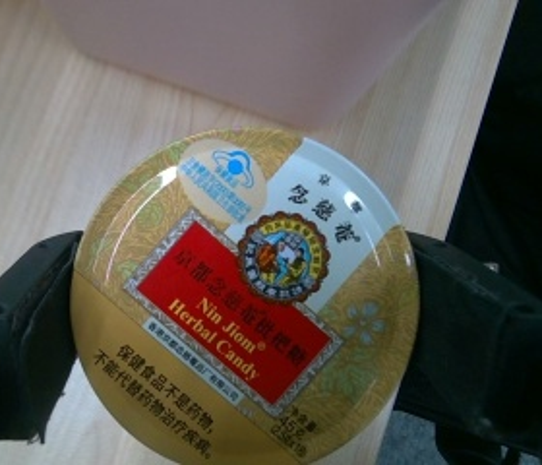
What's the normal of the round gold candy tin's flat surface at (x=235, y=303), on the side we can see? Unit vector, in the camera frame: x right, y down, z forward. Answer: (0.15, 0.03, -0.99)
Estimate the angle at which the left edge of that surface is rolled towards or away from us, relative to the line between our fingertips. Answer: away by 2°
